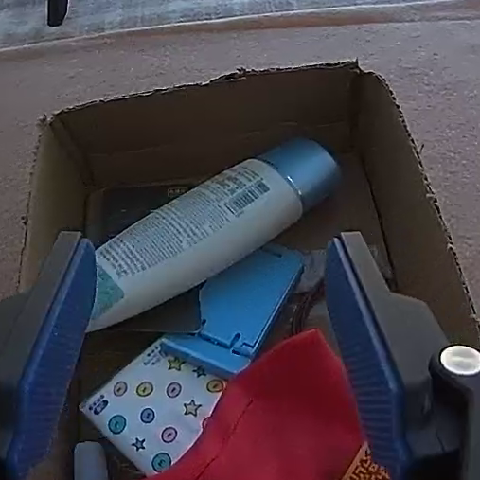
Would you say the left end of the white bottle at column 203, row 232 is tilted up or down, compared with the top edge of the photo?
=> Down
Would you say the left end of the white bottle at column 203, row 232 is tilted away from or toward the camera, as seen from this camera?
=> Toward
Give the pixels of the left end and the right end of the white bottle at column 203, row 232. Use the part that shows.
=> column 76, row 308 and column 329, row 152
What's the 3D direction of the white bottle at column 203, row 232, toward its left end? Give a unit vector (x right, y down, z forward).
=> x=-0.80, y=0.52, z=-0.31
